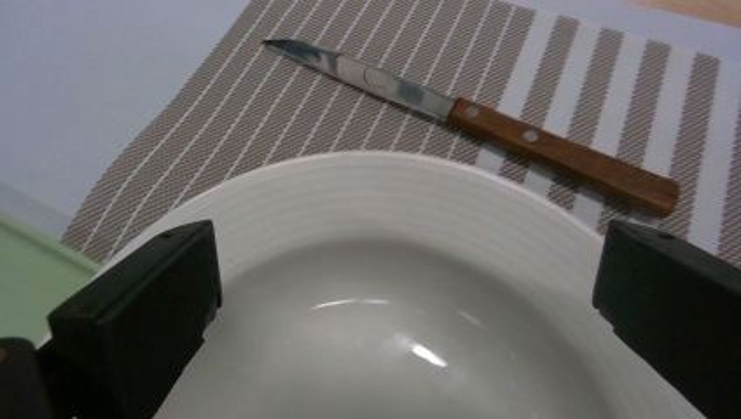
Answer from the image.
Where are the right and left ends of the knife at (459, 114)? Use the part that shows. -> (676, 202) and (265, 36)
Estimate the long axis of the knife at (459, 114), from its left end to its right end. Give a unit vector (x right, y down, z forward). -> [0.85, 0.44, -0.29]
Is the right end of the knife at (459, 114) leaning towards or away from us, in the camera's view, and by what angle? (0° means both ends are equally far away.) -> 14 degrees towards
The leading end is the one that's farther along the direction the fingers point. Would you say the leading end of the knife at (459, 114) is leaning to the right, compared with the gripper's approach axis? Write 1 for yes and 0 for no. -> 0
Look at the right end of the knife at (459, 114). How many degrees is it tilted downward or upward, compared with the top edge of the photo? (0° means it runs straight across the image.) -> 22 degrees down
